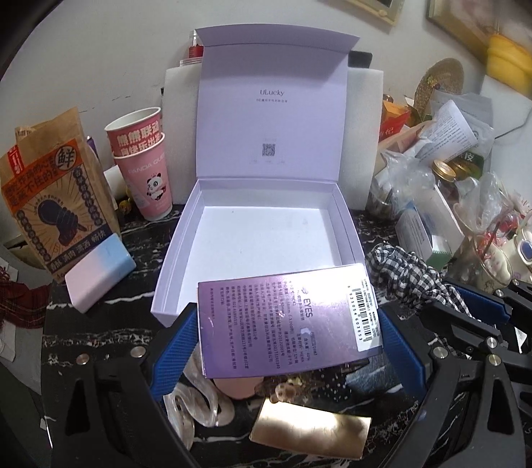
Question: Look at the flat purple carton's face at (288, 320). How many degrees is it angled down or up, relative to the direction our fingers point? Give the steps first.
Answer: Normal (right, down, forward): (-0.05, -0.47, -0.88)
Fingers: (0.08, -0.22, 0.97)
Result: 41° up

